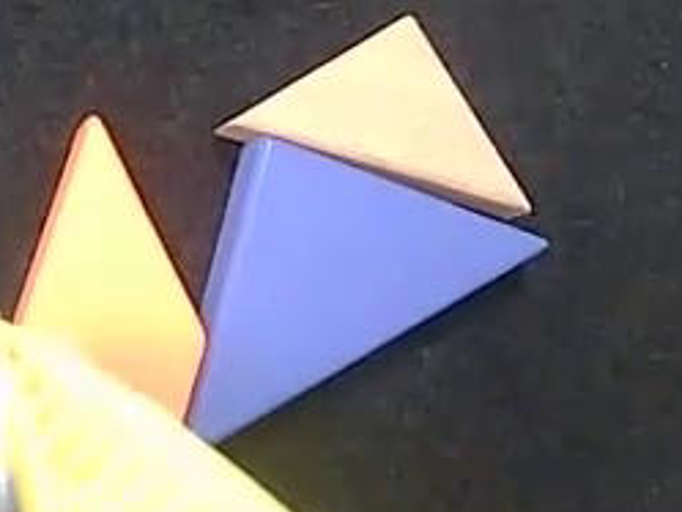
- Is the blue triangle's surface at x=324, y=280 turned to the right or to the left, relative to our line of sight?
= Right
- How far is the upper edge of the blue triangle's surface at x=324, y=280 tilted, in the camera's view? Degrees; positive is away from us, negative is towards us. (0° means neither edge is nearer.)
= 7
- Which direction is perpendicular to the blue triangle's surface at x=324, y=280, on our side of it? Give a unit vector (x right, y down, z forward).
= [0.46, -0.12, -0.88]
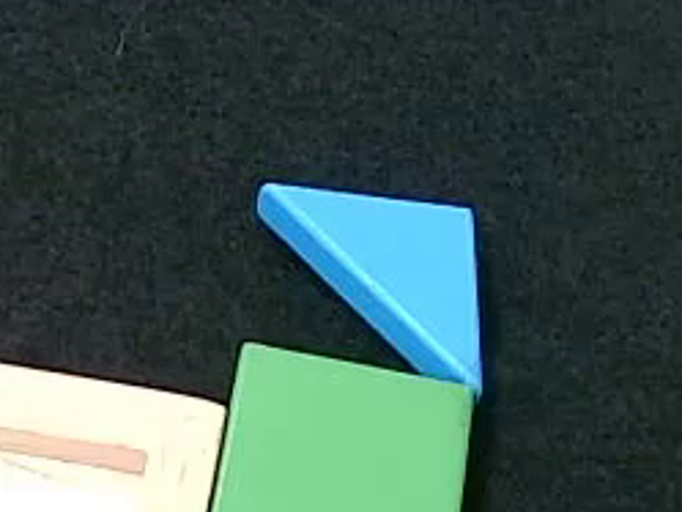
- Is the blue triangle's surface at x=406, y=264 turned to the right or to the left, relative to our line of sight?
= Right
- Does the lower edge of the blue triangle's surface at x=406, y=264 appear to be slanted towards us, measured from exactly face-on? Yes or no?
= Yes
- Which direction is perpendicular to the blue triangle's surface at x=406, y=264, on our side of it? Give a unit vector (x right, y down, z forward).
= [0.14, -0.57, -0.81]
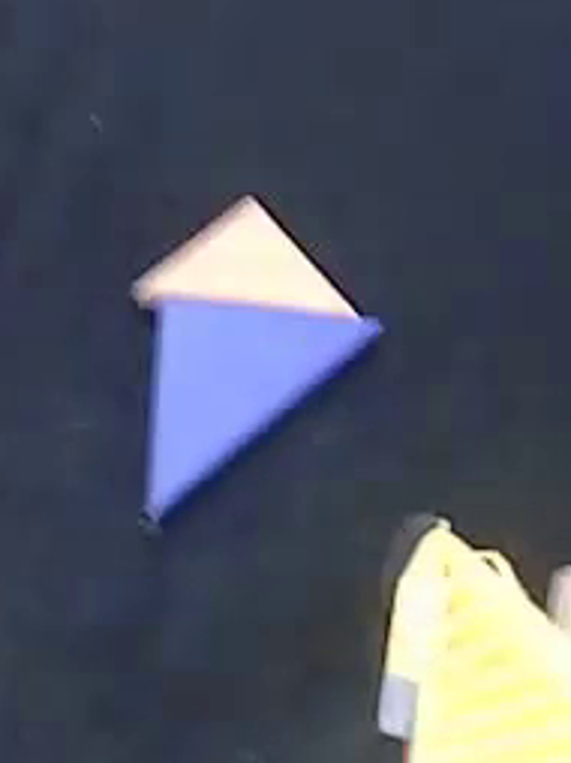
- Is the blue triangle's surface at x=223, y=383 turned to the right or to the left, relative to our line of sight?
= Right
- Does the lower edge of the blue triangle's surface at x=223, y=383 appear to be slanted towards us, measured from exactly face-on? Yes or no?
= Yes
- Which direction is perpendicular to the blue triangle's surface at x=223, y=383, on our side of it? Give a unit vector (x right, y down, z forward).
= [0.22, -0.31, -0.92]
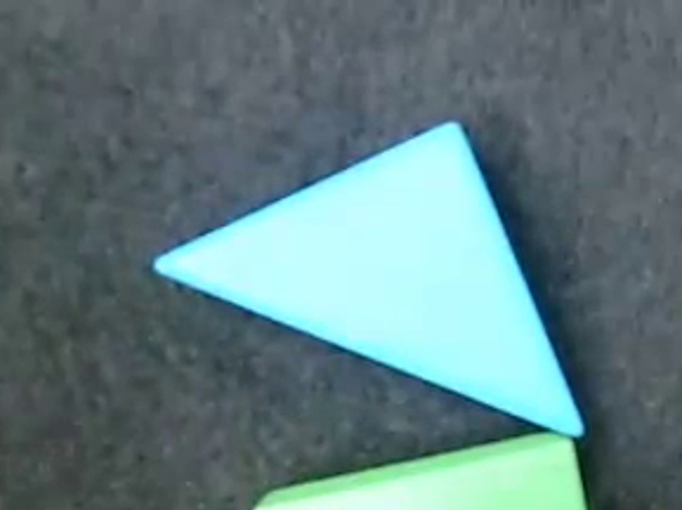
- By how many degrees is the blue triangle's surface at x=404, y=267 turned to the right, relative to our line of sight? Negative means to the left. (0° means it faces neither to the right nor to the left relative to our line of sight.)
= -2
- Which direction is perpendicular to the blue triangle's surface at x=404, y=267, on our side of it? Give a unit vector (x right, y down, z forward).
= [-0.09, 0.03, -1.00]
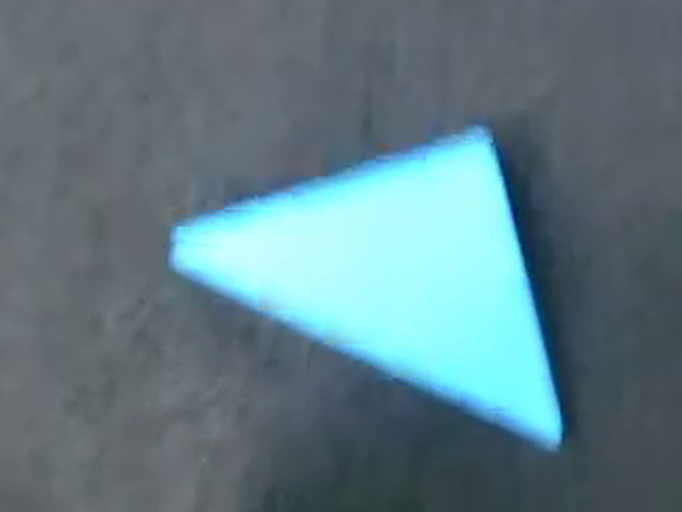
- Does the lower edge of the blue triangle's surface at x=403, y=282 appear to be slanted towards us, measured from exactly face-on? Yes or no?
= No
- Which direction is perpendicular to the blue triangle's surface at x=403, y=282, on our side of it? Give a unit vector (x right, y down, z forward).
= [-0.02, 0.25, -0.97]
